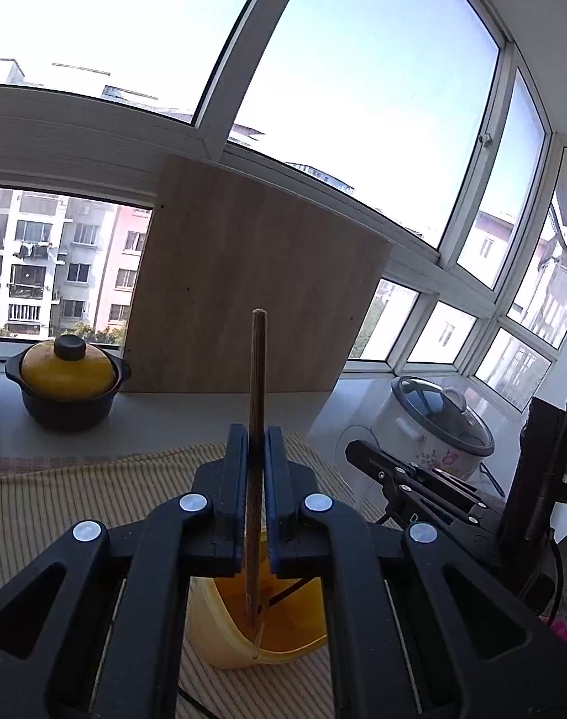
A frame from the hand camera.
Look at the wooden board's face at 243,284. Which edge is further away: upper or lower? Lower.
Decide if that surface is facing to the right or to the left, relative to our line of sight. Right.
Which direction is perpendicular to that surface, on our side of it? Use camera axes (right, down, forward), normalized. [0.54, 0.48, -0.69]
